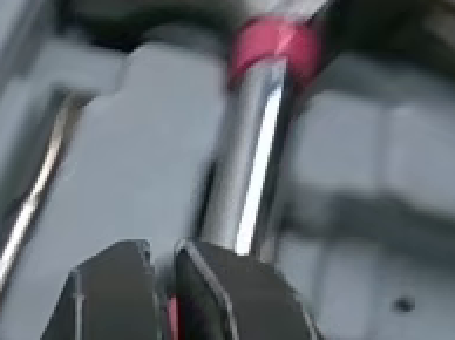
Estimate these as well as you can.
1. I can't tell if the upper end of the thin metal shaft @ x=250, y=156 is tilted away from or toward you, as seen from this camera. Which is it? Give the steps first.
Ends: upper x=270, y=57; lower x=231, y=252
Axis, lower to upper (right, down, forward): x=0.15, y=-0.75, z=0.64
Result: away
